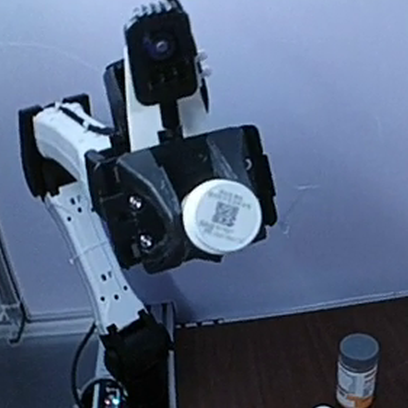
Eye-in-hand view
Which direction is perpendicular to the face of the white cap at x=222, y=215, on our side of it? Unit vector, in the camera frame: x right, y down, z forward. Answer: x=0.16, y=0.06, z=-0.99
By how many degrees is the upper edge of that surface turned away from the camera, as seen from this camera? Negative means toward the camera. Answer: -5
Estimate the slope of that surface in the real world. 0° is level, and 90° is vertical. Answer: 68°.
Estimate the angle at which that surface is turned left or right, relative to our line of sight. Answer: Right by 11°.
